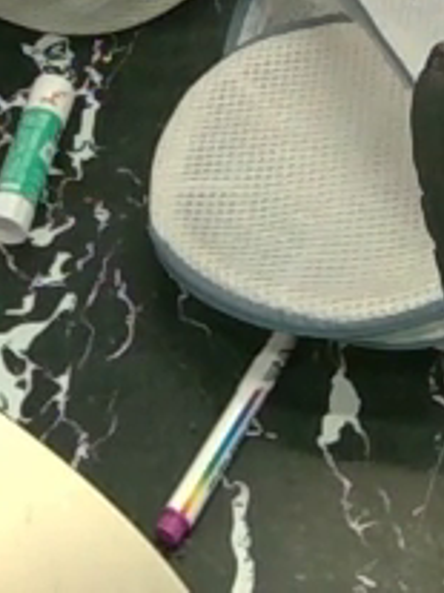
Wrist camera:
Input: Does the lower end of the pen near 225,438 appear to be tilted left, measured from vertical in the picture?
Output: Yes
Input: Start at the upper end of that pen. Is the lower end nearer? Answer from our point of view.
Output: Yes
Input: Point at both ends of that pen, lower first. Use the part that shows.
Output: 160,549 and 287,332
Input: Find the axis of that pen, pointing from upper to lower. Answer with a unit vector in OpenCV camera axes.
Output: x=-0.48, y=0.72, z=-0.50
